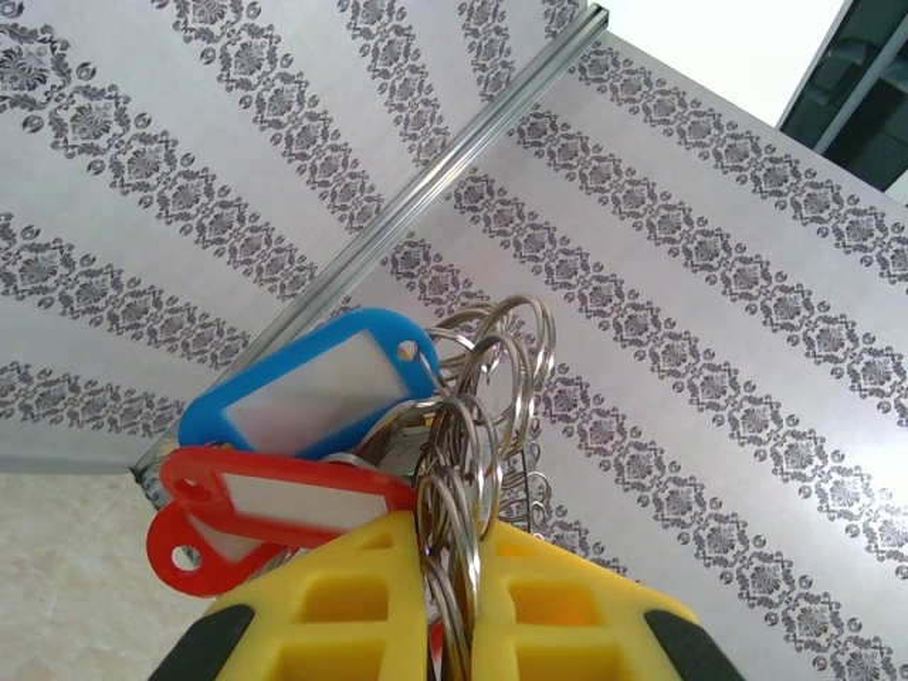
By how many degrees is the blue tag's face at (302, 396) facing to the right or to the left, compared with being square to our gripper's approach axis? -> Left by 1 deg.
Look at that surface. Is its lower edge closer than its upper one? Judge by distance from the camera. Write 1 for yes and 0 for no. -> 0
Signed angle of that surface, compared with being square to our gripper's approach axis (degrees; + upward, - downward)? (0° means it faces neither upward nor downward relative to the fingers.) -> 20
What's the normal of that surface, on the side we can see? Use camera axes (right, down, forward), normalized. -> [0.00, 0.09, -1.00]
